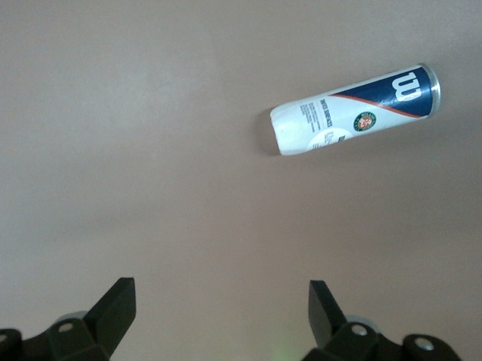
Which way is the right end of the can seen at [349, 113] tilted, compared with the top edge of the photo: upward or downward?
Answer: upward
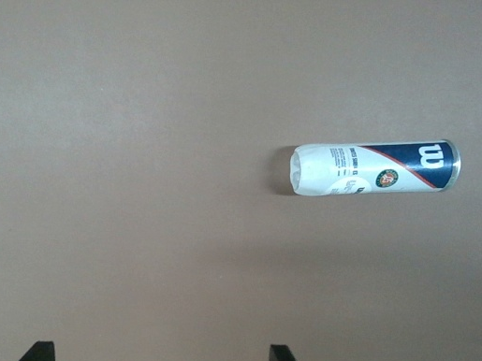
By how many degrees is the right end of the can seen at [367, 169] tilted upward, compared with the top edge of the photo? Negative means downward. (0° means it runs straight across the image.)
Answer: 1
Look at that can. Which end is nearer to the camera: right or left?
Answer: the left end
